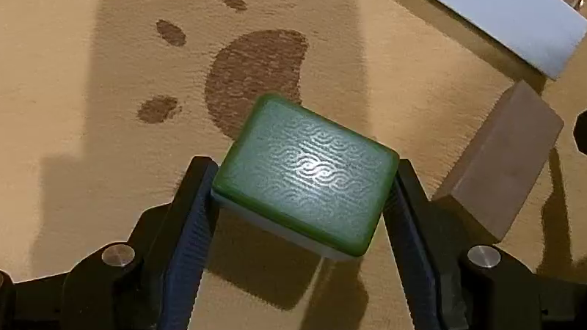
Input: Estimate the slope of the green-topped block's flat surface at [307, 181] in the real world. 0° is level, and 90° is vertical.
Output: 8 degrees
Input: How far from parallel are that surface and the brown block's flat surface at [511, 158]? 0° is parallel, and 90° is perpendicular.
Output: 6 degrees
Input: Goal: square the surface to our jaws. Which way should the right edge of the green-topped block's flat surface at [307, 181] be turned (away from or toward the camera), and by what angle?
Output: Turn it toward the camera by 8 degrees
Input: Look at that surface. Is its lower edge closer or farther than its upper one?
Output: Closer
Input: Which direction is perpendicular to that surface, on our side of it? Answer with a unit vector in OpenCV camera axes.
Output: (0.15, -0.27, -0.95)
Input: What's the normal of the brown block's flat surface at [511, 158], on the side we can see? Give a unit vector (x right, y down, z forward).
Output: (0.22, -0.20, -0.96)
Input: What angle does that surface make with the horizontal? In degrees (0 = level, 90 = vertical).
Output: 3 degrees
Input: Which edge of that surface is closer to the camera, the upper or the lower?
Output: The lower edge
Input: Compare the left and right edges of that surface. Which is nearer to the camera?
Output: The left edge
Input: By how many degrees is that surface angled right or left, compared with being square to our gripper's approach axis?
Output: Right by 16 degrees
